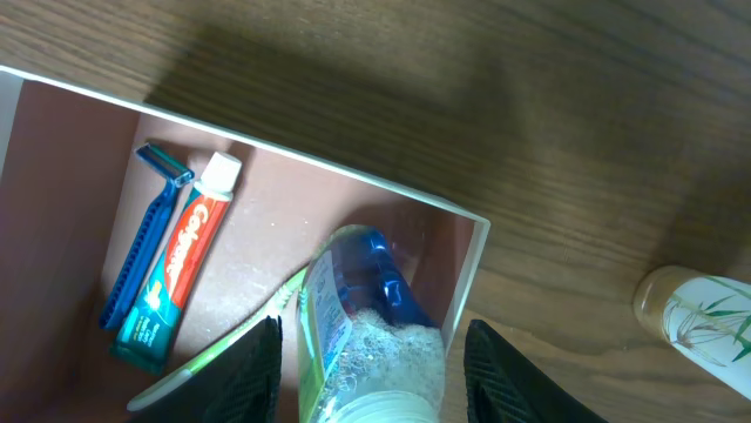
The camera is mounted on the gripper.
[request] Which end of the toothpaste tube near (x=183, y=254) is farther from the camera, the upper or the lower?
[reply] Lower
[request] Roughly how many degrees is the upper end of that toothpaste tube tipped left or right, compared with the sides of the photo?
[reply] Right by 26°
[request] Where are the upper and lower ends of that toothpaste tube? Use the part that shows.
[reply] (x=231, y=157) and (x=128, y=366)
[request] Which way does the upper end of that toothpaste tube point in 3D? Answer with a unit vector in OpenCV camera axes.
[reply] (0.50, -0.85, -0.16)
